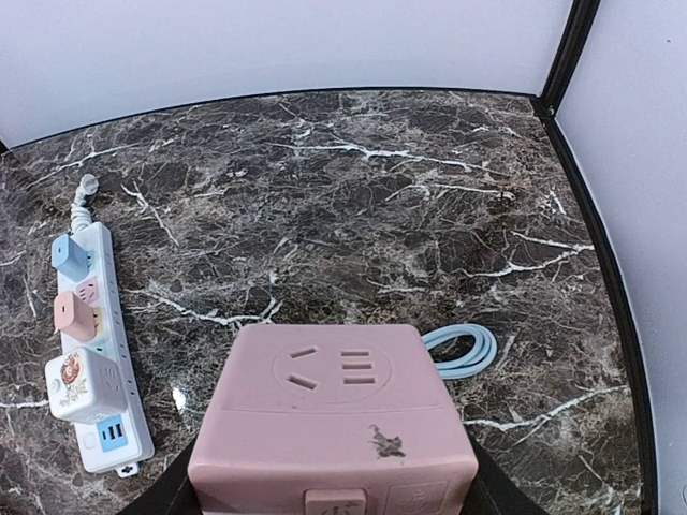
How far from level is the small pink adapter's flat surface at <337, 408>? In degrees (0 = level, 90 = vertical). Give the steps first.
Normal (right, down, forward): [0.03, -0.94, -0.33]
Up: [-0.04, -0.48, -0.87]
Result: 42 deg
